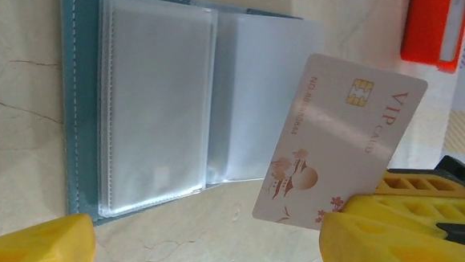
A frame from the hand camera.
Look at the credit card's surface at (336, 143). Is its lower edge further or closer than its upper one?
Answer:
further
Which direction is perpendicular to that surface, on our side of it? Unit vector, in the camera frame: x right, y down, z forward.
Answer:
x=0.06, y=0.41, z=-0.91
